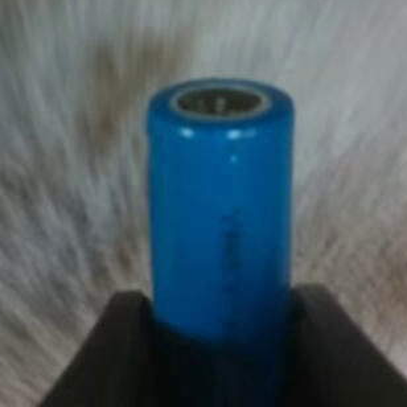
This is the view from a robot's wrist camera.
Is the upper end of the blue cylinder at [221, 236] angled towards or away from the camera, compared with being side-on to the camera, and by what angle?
26° towards

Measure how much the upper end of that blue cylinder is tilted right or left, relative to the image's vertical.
0°

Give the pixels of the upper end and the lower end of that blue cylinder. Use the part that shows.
[221, 79] and [221, 405]

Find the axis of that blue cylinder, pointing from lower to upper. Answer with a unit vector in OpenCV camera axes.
x=0.00, y=-0.92, z=-0.38

